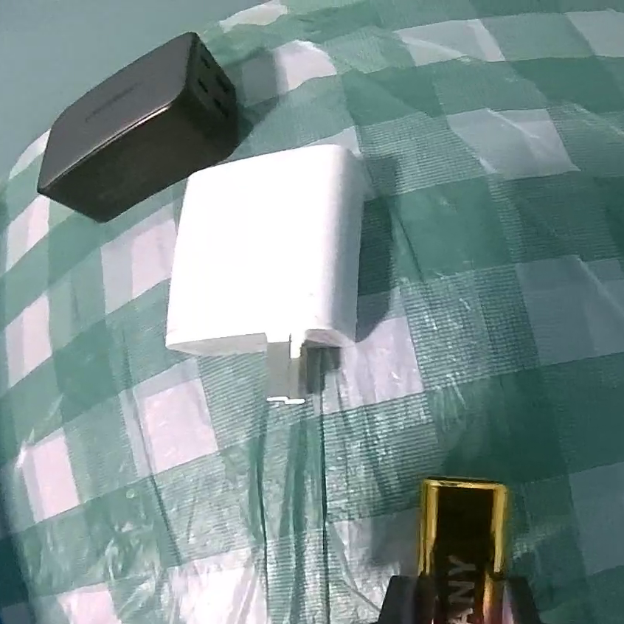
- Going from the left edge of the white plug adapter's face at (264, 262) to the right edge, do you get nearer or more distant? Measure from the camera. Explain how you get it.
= Normal (right, down, forward): x=-0.31, y=-0.19, z=-0.93
Result: nearer
